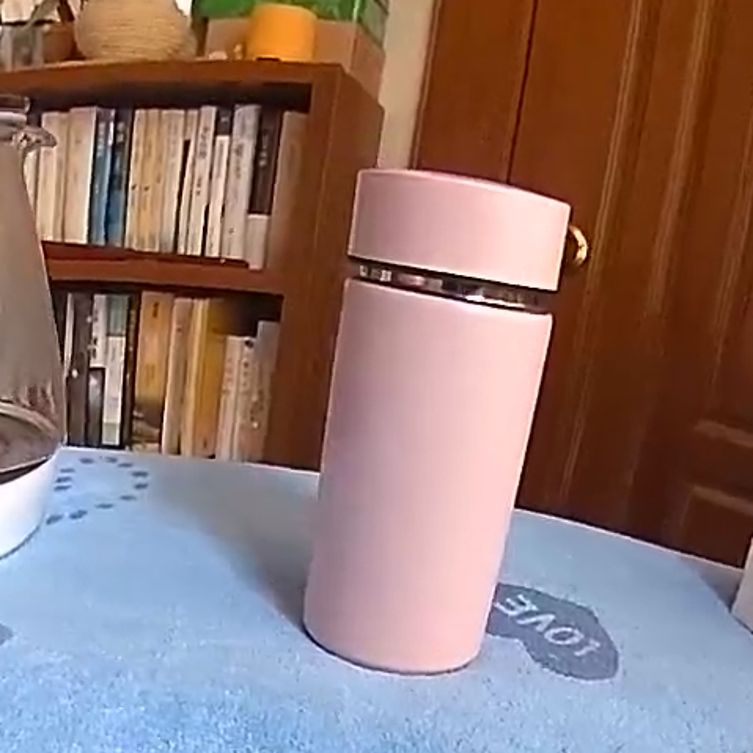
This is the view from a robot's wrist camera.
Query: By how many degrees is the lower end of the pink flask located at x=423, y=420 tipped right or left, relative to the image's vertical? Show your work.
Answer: Ends: lower x=390, y=670; upper x=451, y=174
Result: 7 degrees left
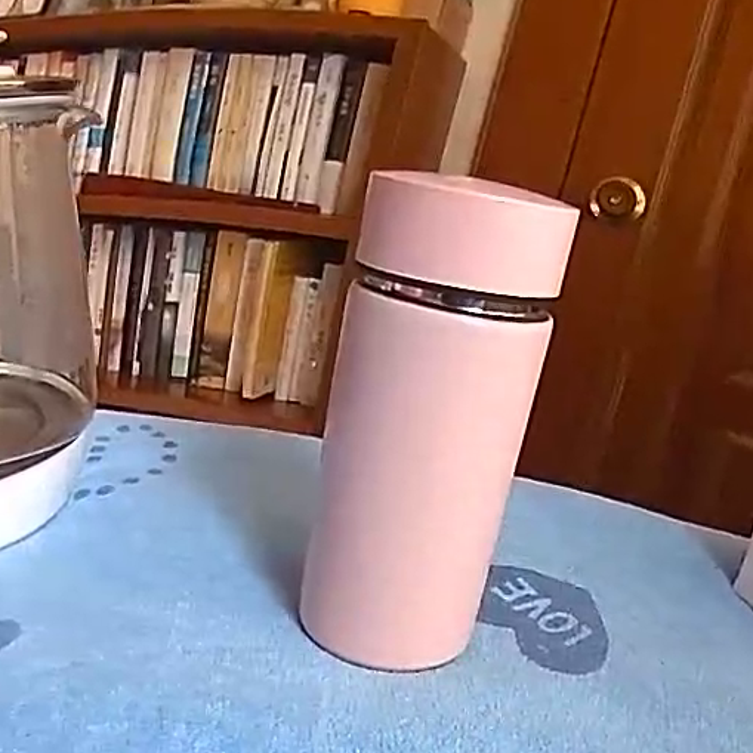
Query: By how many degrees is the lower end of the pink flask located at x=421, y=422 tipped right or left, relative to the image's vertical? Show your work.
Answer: Ends: lower x=381, y=672; upper x=467, y=176
Result: 10 degrees left
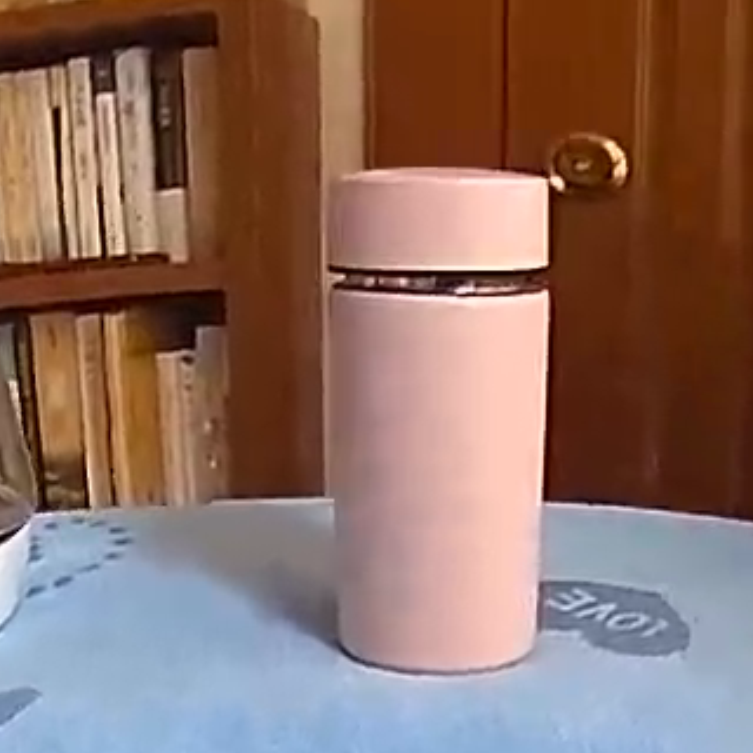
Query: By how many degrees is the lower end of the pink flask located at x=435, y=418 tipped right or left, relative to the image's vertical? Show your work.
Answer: Ends: lower x=436, y=672; upper x=432, y=169
Result: 0 degrees
